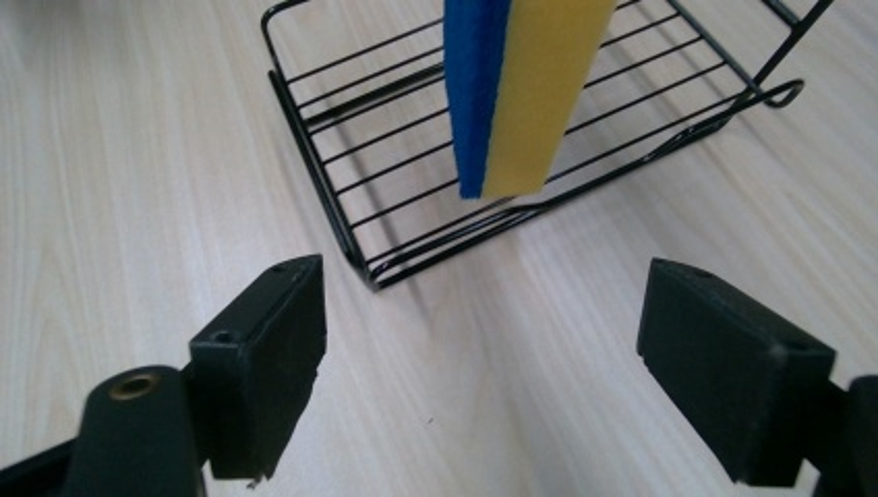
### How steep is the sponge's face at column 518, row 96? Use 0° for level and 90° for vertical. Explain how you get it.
Normal (right, down, forward): [0.03, 0.91, -0.41]
Up: [-0.07, -0.38, -0.92]
Result: 88°

